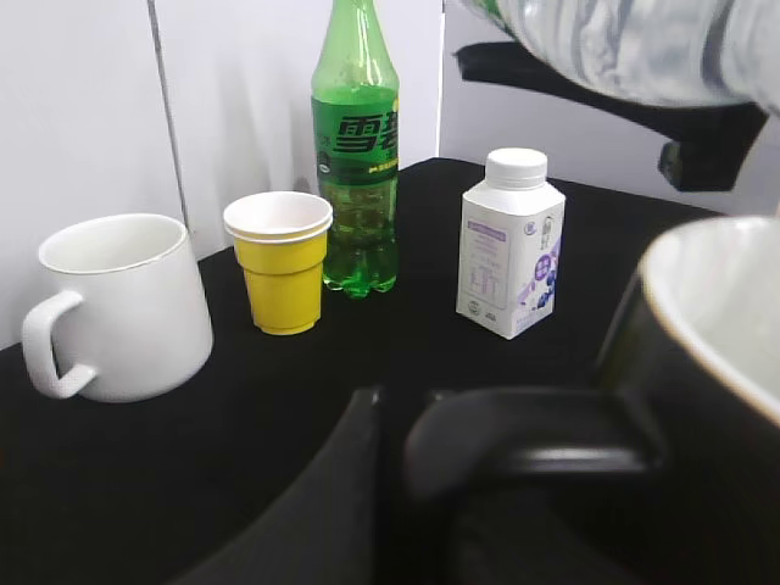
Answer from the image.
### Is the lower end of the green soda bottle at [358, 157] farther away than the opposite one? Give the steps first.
Ends: lower [365, 297]; upper [352, 0]
Axis, upper to lower (right, down, forward): (0.02, 0.86, 0.51)
Result: yes

